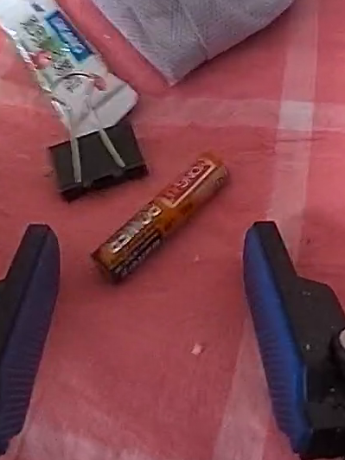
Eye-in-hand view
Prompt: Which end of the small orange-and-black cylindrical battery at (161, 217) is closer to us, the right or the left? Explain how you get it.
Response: Ends: right (221, 161); left (100, 271)
Axis, left to right (right, down, forward): [0.71, -0.67, 0.23]
Result: Left.

